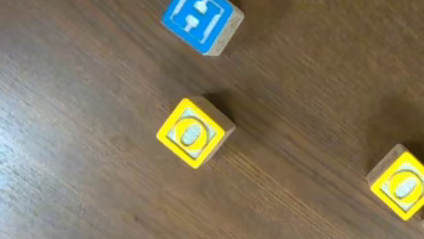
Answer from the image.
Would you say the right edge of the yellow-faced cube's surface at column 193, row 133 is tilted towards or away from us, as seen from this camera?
Towards.
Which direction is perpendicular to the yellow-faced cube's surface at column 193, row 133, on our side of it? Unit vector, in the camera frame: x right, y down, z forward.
(-0.29, 0.10, -0.95)
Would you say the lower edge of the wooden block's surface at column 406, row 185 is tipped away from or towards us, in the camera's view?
Away.
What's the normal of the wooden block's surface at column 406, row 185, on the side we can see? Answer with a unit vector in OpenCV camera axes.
(-0.27, 0.11, -0.96)
